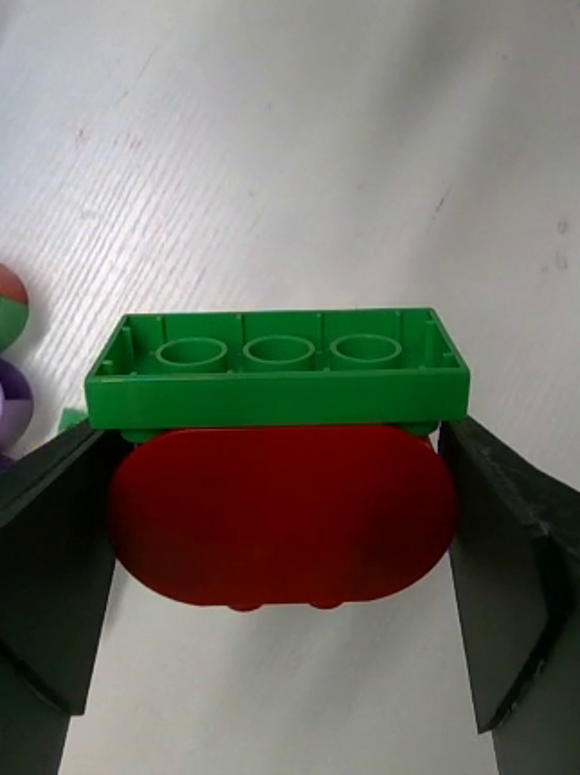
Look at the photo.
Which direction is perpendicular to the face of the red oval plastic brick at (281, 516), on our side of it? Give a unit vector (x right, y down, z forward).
[0.01, 0.42, -0.91]

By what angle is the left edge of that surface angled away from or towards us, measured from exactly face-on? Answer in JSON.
{"direction": "none", "degrees": 0}

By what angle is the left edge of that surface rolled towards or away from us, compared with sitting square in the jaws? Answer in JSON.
{"direction": "towards", "degrees": 3}

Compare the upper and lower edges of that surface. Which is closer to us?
Upper

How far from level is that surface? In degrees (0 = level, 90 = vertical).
25 deg

